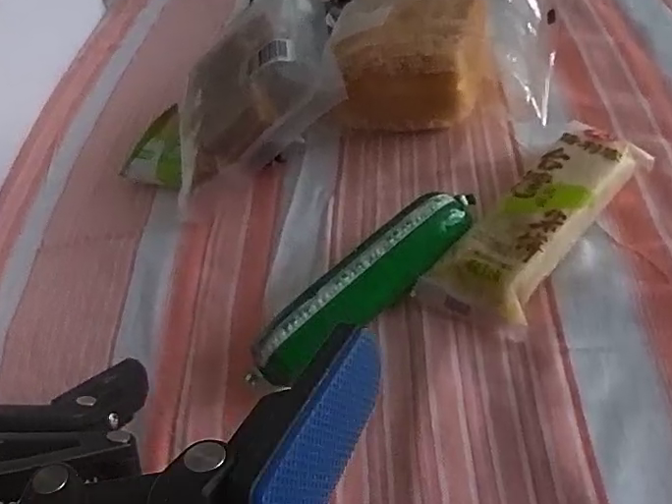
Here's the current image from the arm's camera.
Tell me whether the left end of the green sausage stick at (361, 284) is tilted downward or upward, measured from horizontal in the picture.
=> downward
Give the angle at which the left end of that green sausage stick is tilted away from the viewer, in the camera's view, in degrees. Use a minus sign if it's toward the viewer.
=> -11
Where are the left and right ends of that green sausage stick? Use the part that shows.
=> (254, 374) and (471, 194)
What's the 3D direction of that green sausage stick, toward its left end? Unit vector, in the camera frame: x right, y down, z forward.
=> (-0.78, 0.60, -0.19)
